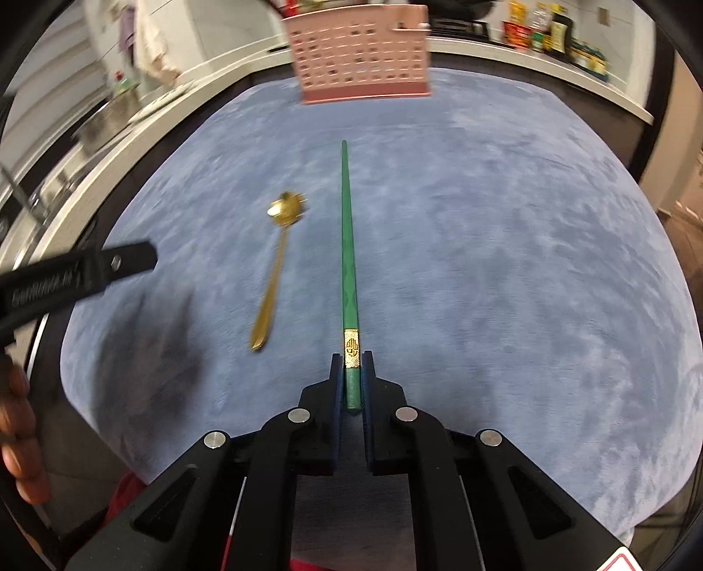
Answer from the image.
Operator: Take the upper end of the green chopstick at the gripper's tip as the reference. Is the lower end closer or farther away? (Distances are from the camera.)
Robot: closer
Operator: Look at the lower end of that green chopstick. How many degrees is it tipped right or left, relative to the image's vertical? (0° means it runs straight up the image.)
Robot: 2 degrees right
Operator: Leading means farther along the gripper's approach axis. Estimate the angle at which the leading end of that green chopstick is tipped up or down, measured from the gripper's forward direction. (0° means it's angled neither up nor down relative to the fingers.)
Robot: 43 degrees up
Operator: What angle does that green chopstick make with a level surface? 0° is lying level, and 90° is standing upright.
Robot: 2 degrees
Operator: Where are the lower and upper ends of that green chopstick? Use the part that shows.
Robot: (354, 414) and (344, 140)
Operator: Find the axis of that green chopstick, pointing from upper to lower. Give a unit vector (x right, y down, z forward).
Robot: (0.04, 0.82, -0.56)
